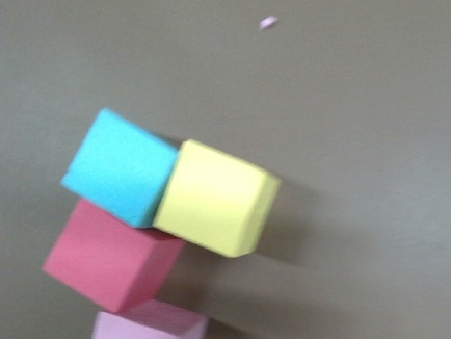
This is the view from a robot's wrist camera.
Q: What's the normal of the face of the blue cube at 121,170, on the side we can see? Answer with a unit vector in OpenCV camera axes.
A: (-0.28, -0.09, -0.96)
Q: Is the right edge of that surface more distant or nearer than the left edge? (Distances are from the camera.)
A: nearer
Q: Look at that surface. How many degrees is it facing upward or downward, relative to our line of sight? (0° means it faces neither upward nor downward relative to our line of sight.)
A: upward by 5 deg
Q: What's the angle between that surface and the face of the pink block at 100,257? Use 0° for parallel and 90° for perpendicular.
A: 1 deg
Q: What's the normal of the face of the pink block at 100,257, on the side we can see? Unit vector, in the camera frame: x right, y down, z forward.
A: (-0.28, -0.11, -0.95)
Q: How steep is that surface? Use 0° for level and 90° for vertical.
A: 1 deg
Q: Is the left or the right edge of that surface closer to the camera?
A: the right edge
